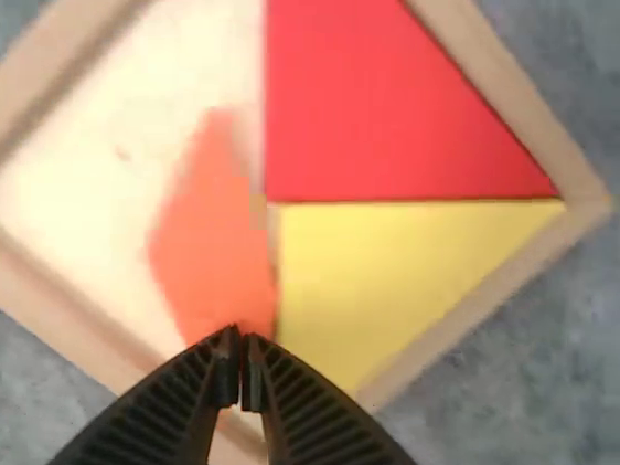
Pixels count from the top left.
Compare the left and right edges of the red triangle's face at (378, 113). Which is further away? Right
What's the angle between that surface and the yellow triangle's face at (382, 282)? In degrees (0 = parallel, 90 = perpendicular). 2°
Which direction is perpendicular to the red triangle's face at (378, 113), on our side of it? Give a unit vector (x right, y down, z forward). (0.14, 0.22, -0.97)
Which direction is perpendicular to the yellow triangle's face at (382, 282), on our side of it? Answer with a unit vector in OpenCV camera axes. (0.14, 0.26, -0.96)
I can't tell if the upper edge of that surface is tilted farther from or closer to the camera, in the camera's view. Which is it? Closer
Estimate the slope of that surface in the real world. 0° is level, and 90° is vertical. 2°
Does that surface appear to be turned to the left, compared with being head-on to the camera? No
